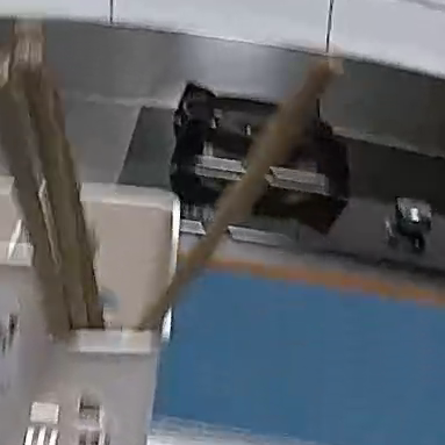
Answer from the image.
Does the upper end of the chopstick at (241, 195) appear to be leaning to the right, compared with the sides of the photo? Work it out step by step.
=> Ends: upper (333, 57); lower (143, 332)
Result: yes
